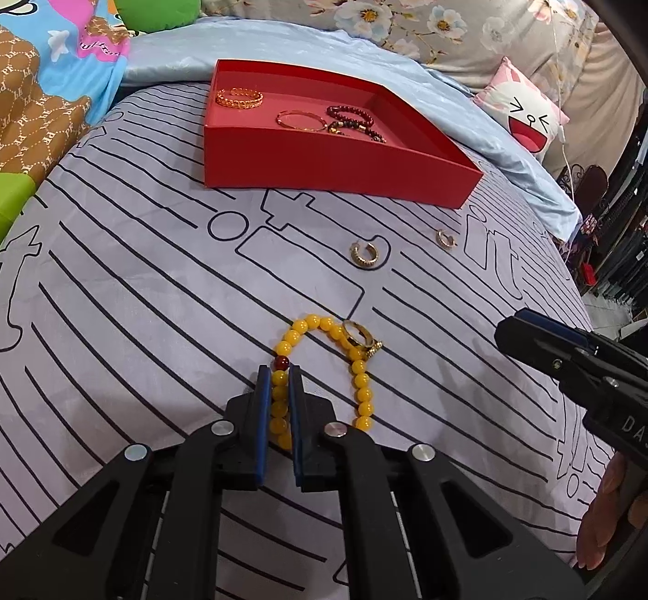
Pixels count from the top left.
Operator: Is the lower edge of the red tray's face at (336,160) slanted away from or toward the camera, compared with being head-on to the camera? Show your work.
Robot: Normal (right, down, forward): x=0.22, y=0.88, z=-0.43
Result: away from the camera
